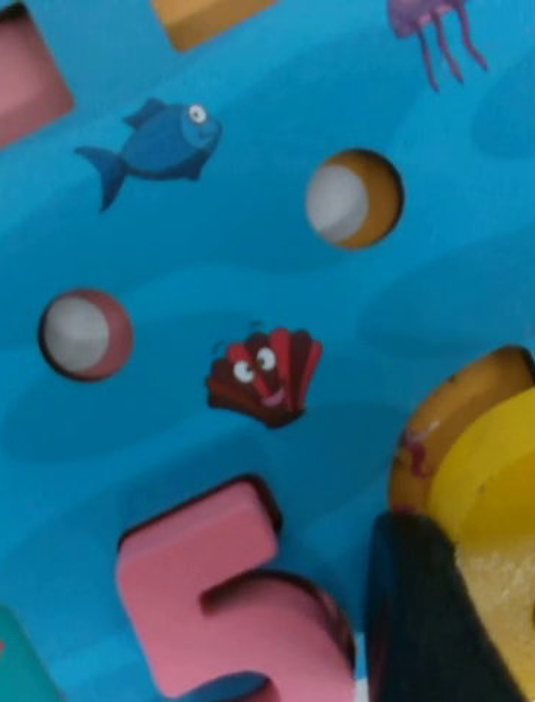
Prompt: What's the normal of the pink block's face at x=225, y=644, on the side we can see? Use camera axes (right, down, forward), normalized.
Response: (0.11, 0.13, -0.99)

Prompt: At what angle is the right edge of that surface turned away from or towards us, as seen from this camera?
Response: 4° away from us.

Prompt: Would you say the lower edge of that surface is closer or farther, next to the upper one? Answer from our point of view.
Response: Farther.

